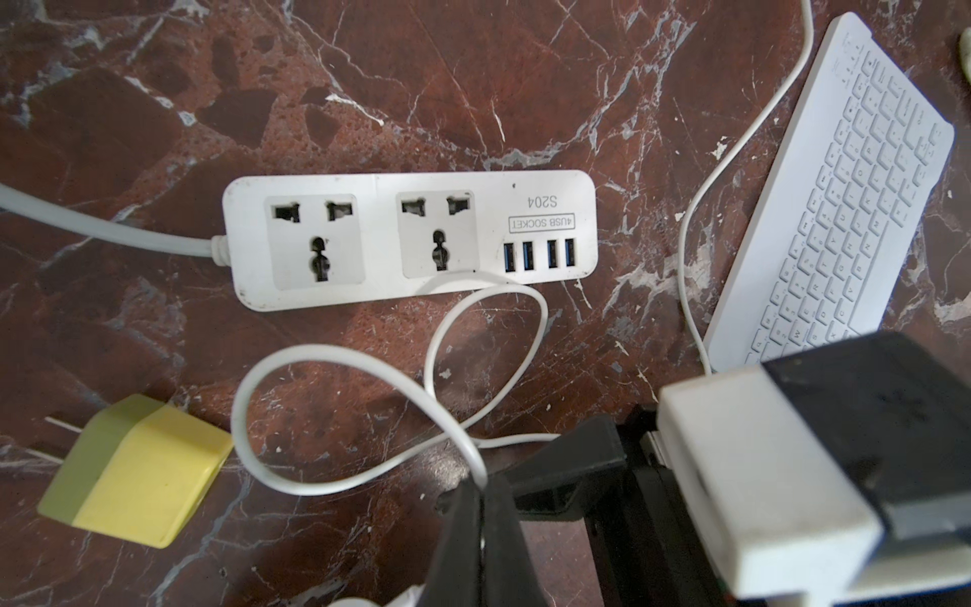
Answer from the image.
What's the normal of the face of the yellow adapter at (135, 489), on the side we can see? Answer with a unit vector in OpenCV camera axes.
(0.29, 0.10, -0.95)

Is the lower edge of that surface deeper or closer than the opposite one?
deeper

